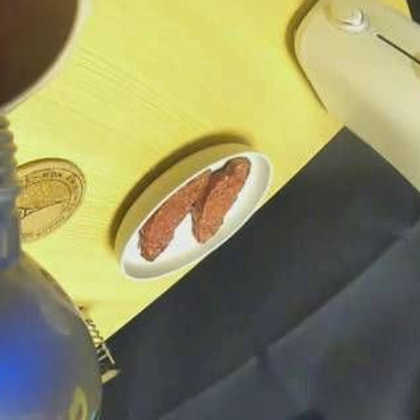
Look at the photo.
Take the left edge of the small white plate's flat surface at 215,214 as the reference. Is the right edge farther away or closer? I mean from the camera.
farther away
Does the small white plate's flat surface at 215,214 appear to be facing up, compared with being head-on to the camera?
no
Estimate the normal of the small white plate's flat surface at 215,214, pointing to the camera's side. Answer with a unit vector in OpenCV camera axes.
[0.64, 0.65, -0.40]
